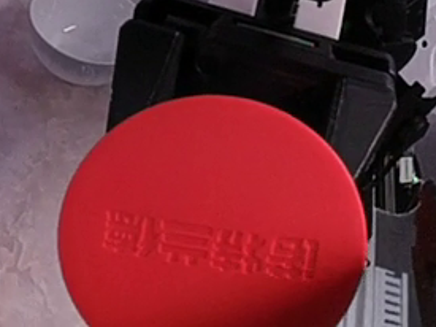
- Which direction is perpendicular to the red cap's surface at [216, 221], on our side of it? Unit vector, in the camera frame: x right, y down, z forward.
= [-0.07, 0.10, -0.99]
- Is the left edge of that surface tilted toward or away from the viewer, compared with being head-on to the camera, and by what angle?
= Away from the viewer by 4 degrees
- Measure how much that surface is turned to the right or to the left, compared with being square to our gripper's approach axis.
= To the left by 8 degrees
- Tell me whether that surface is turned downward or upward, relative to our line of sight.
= Downward
